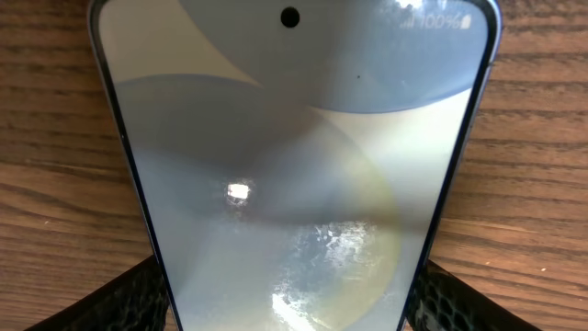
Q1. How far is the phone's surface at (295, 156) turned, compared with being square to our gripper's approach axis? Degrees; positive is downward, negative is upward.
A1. 1

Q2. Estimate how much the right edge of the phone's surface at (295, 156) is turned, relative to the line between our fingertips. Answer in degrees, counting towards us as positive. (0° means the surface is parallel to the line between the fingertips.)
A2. 2

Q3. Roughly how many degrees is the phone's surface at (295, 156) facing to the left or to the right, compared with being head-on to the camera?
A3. left by 3 deg

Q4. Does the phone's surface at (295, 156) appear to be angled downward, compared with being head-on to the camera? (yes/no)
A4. yes

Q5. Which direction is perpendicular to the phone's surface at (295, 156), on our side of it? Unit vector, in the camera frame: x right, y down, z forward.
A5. (-0.04, 0.46, -0.89)

